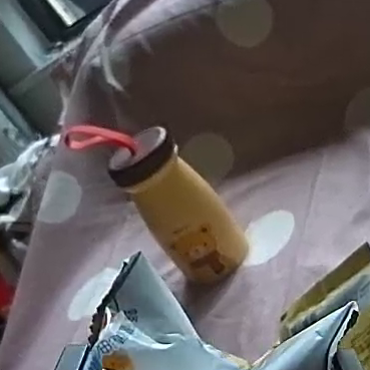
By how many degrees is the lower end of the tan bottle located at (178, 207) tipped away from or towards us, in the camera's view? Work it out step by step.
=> Ends: lower (228, 275); upper (129, 140)
Axis, upper to lower (right, down, forward): [0.55, 0.77, 0.33]
Result: Away by 21 deg
